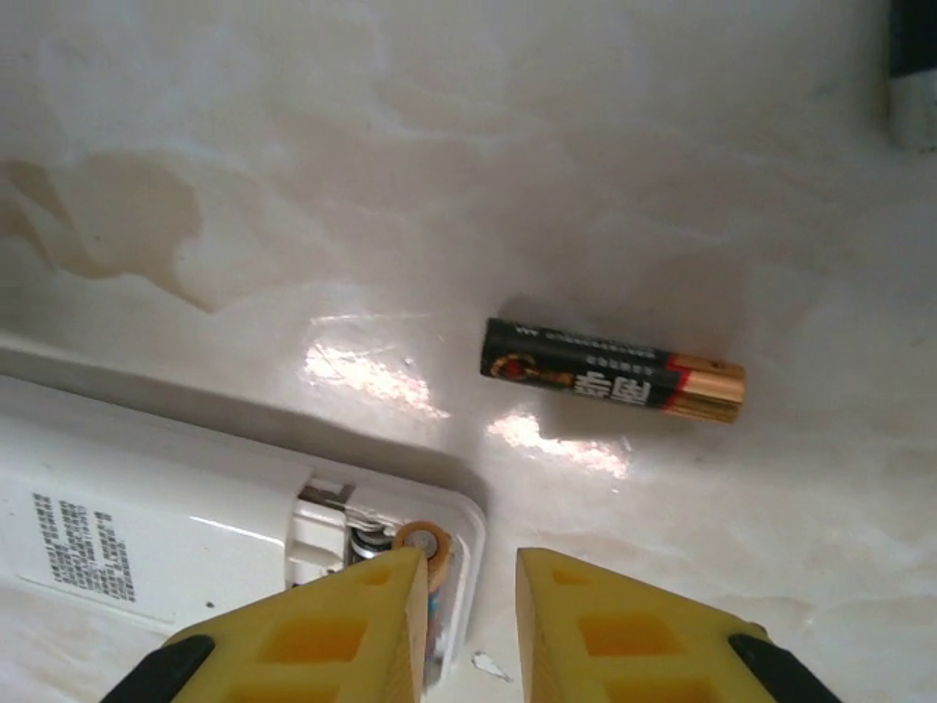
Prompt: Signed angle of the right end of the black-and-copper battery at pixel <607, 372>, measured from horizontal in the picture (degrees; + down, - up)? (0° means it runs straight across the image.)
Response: 11

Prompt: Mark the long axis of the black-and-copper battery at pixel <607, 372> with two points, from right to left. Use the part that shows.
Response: <743, 399> and <482, 347>

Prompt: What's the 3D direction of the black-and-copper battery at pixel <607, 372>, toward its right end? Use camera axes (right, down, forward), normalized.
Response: (0.97, 0.19, -0.11)

